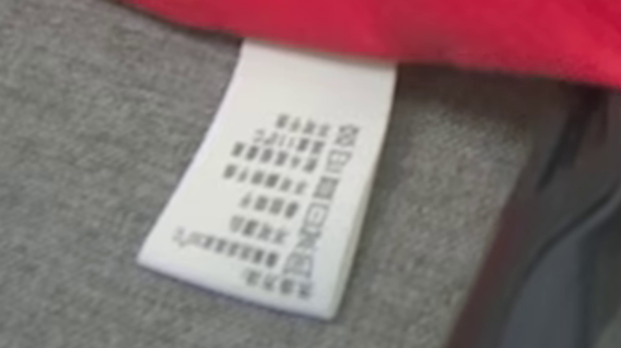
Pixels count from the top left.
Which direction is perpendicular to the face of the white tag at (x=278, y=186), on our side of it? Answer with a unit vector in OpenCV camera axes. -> [-0.35, -0.22, -0.91]
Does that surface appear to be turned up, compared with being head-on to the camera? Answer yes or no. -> yes
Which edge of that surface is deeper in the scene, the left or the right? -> the left edge
